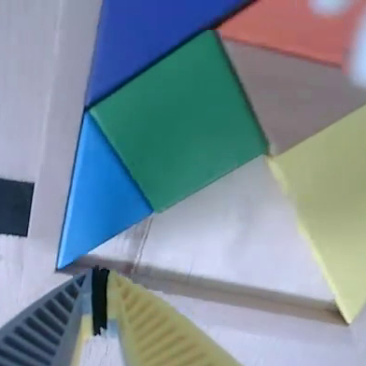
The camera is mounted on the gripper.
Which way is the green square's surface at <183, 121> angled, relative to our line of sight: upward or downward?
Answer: Downward
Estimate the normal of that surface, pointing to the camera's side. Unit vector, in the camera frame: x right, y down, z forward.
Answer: (0.17, 0.36, -0.92)
